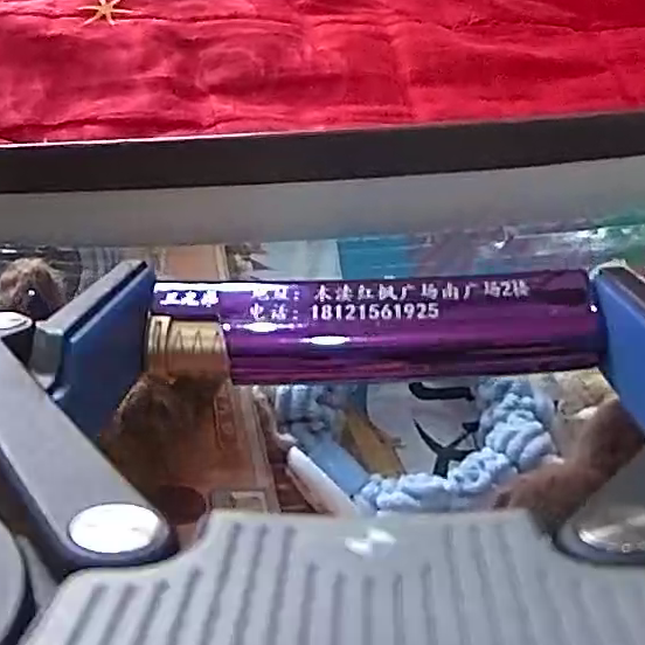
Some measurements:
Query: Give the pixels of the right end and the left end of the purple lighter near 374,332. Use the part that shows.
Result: 602,323 and 146,328
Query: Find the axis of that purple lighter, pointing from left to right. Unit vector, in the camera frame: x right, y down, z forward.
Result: [0.99, 0.00, -0.10]
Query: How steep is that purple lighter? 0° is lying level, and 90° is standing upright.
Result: 7 degrees
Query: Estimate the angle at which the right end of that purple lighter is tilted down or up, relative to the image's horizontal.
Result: 1 degree up
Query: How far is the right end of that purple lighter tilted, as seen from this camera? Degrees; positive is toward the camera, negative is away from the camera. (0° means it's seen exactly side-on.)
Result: 3
